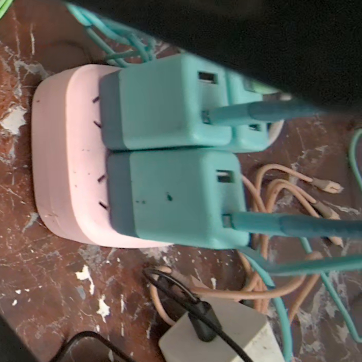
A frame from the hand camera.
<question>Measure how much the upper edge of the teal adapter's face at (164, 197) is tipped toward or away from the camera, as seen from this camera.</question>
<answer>toward by 1°</answer>
